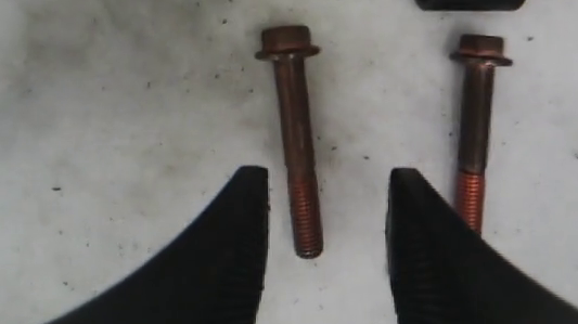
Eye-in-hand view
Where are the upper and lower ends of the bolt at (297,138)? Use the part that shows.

(286,26) and (309,258)

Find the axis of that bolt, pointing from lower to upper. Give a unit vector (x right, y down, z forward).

x=-0.10, y=-0.95, z=-0.31

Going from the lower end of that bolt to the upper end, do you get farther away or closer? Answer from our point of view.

Closer.

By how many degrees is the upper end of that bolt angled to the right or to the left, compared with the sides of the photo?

To the left by 6°.

